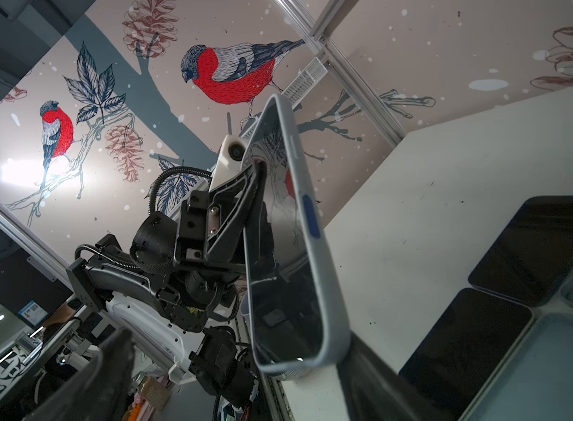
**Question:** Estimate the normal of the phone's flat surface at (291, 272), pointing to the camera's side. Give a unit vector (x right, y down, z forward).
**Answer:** x=-0.89, y=-0.13, z=-0.44

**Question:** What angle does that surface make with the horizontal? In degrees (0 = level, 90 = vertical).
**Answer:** 36°

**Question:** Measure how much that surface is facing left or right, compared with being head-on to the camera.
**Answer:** Left by 62°

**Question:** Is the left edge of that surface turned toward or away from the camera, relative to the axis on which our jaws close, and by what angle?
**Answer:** Away from the camera by 75°

